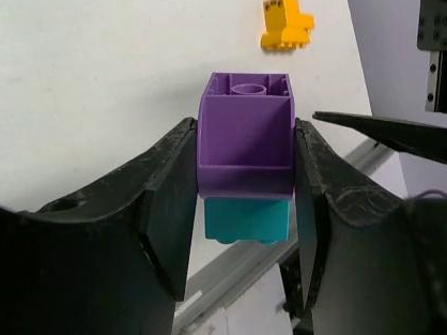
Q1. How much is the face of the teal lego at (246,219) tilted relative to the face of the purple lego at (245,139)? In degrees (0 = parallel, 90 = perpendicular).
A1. 30°.

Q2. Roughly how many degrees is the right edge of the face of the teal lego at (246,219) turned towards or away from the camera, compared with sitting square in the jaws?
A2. 0°.

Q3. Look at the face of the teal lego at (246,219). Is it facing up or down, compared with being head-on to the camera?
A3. Down.

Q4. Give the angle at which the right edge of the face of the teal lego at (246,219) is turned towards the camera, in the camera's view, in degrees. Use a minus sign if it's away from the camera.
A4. 4

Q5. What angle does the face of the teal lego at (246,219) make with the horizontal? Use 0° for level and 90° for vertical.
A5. 58°.

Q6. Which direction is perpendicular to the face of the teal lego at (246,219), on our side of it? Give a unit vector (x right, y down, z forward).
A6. [-0.10, 0.52, -0.85]

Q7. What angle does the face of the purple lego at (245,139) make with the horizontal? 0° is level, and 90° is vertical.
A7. 48°.

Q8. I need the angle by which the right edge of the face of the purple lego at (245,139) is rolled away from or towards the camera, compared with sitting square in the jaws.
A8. 3° away.

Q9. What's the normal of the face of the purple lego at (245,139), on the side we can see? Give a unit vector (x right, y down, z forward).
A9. [-0.04, 0.03, -1.00]

